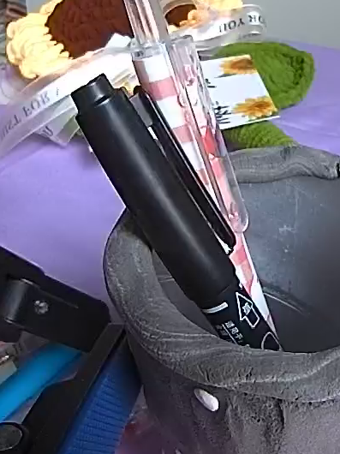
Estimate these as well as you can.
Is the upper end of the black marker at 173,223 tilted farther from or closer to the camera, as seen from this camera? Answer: Closer to the camera
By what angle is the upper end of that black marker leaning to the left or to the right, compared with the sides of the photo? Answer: 32 degrees to the left
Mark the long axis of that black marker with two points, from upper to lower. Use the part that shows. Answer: 89,82 and 264,360
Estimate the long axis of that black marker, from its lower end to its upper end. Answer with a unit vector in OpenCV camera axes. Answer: [-0.51, -0.80, -0.30]
